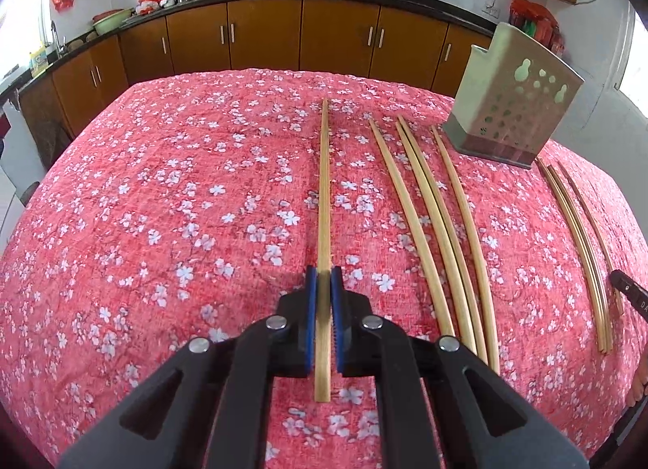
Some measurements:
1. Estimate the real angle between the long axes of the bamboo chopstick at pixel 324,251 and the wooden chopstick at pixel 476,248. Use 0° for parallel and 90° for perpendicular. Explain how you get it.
Ends: lower 323,402; upper 324,98
Axis, upper to lower (right, down, forward): (0.00, 0.83, -0.56)
Other ends: upper 432,126; lower 494,375
Other axis, lower to upper: (0.10, -0.82, 0.56)
Result: 6 degrees
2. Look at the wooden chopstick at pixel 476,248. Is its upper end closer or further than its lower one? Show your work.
Ends: upper 432,126; lower 494,375
Axis, lower to upper (right, down, forward): (0.10, -0.82, 0.56)
Result: further
